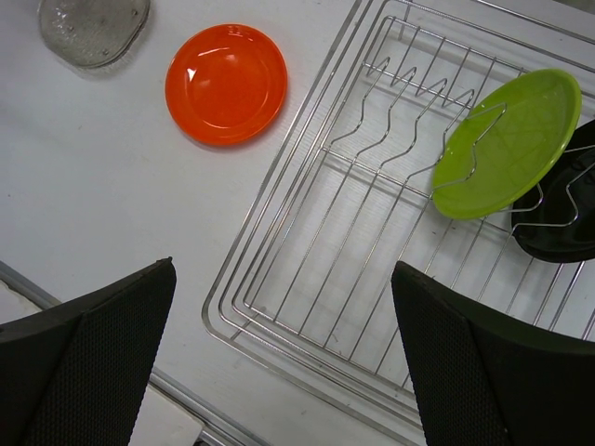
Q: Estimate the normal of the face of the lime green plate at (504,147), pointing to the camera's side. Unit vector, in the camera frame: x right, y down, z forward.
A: [-0.85, -0.45, -0.29]
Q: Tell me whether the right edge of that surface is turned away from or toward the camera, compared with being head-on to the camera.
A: toward
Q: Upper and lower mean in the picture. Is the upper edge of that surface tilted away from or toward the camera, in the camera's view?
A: away
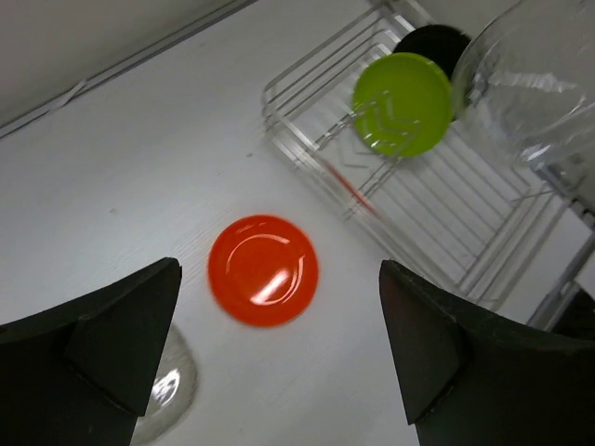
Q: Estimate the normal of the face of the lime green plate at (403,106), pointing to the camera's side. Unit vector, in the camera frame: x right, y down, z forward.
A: [-0.54, 0.42, -0.73]
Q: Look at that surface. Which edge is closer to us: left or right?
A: right
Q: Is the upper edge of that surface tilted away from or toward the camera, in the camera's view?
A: toward
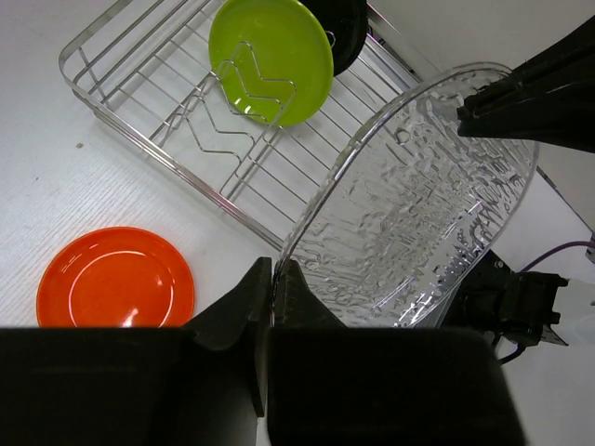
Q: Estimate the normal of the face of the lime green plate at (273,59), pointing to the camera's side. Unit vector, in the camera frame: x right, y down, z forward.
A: [-0.30, 0.62, -0.72]
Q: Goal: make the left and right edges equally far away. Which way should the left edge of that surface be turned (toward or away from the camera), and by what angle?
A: turn it toward the camera by 22°
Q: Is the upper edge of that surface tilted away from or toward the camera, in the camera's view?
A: toward
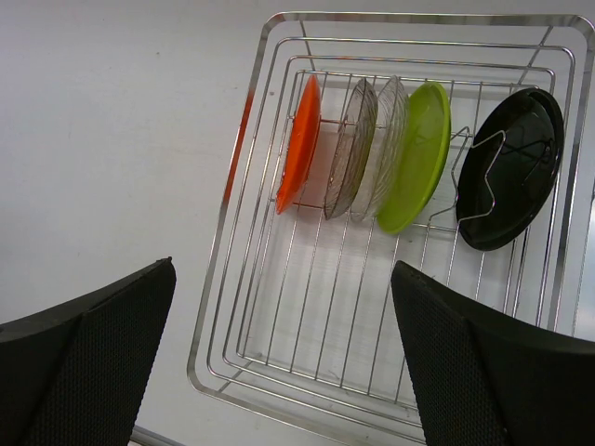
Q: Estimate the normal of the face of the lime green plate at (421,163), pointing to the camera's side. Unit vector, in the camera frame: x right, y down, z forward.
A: [-0.96, -0.23, -0.18]
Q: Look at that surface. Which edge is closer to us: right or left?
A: right
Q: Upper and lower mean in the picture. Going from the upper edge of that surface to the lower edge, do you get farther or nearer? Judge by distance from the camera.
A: nearer
